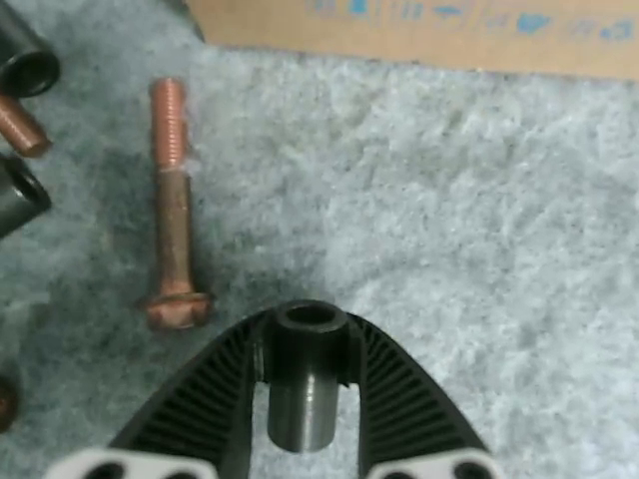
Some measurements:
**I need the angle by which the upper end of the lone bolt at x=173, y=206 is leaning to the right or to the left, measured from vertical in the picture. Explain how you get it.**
Ends: upper x=168, y=77; lower x=178, y=329
Result: 2° left

